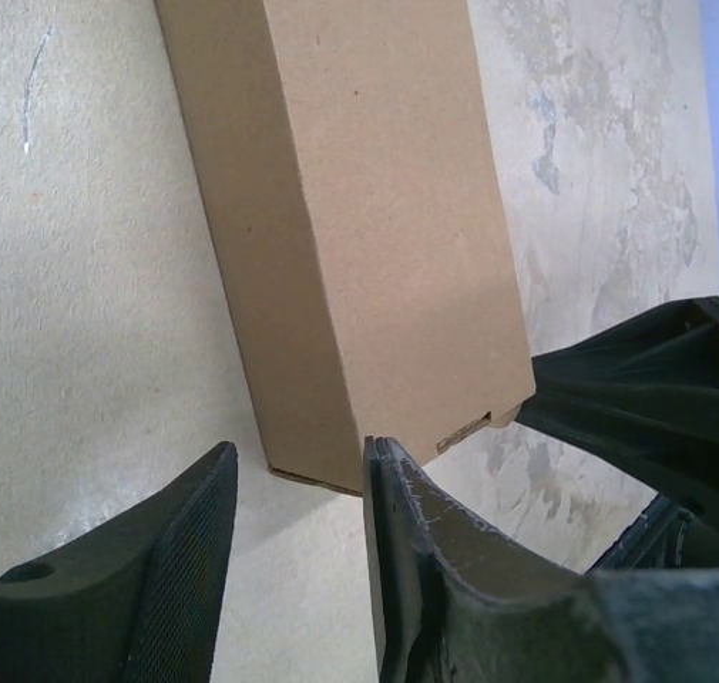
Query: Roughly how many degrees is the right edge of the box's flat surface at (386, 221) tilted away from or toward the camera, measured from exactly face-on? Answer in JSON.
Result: {"direction": "away", "degrees": 46}
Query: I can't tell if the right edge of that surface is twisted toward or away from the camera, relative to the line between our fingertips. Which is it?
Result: Away.
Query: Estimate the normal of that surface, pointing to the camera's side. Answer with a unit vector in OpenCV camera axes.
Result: [0.68, -0.01, -0.73]
